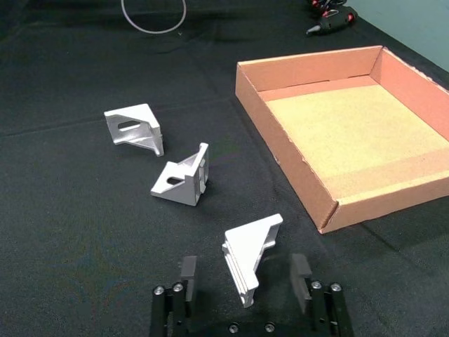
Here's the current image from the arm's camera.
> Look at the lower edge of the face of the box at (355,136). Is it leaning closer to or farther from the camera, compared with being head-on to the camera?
Closer.
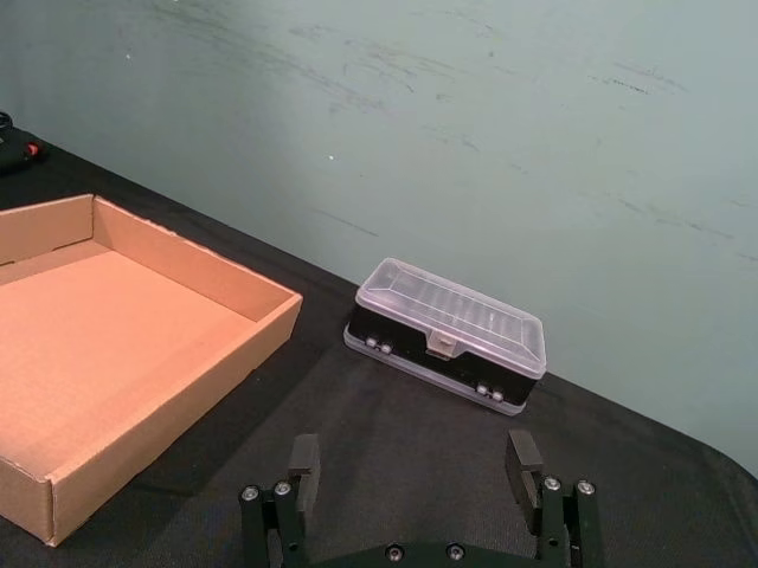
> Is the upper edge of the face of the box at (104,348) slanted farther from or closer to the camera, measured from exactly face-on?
Farther.
